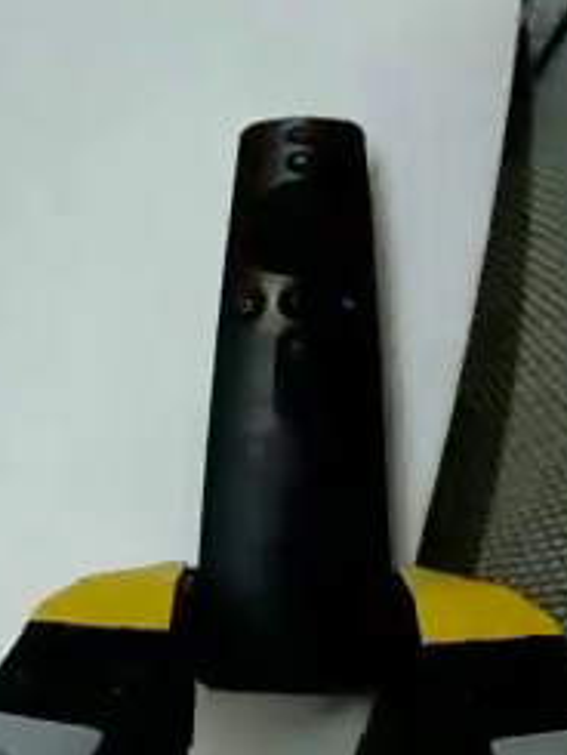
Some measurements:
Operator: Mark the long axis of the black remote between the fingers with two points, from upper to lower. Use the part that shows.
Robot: (x=307, y=119) and (x=287, y=693)
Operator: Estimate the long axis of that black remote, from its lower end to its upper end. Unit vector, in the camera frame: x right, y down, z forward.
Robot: [0.04, -0.91, 0.41]
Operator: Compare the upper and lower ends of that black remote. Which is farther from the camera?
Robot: the upper end
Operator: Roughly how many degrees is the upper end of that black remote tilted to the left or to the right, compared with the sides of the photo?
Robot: to the right by 2°
